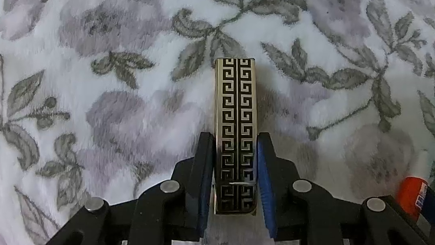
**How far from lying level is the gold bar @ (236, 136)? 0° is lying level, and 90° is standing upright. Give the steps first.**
Ends: lower (235, 215); upper (236, 57)
Axis, upper to lower (right, down, forward): x=-0.03, y=0.99, z=-0.14
Up: x=0.11, y=-0.18, z=-0.98
Result: 2°

